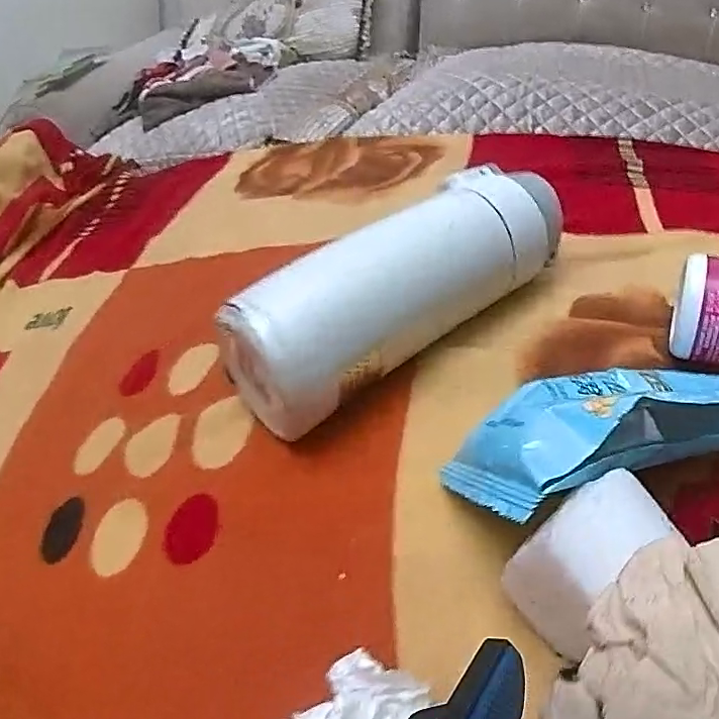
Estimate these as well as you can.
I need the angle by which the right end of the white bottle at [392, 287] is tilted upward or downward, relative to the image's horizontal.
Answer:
up by 31°
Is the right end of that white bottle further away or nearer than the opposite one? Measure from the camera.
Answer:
further away
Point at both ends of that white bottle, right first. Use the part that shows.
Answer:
[558, 200] and [238, 392]
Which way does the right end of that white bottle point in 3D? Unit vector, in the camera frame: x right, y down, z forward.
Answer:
(0.76, -0.50, 0.41)
